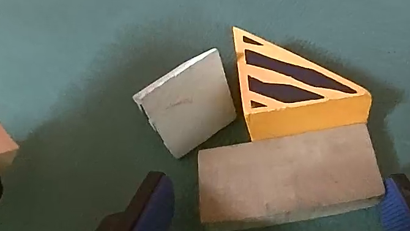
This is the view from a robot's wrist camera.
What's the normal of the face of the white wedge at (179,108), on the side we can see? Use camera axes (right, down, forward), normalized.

(0.50, 0.63, -0.60)

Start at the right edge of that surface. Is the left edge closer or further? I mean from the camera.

Closer

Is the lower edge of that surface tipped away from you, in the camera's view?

Yes

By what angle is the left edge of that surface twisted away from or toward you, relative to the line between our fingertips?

Toward by 37 degrees

